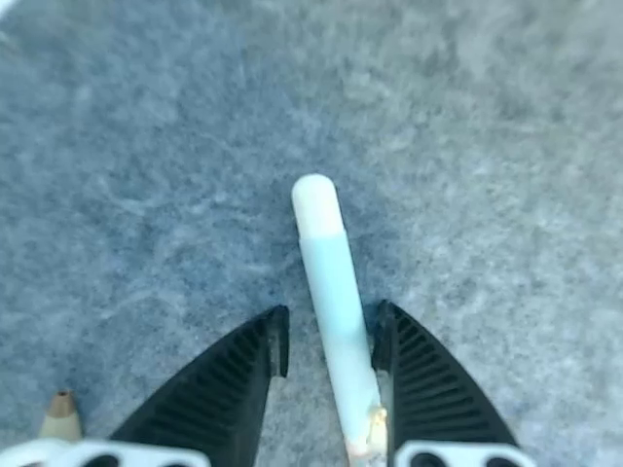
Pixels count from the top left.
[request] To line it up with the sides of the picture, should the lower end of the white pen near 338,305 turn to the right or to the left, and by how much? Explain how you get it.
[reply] Ends: lower 367,453; upper 312,173
Result: Turn it to the left by 11 deg.
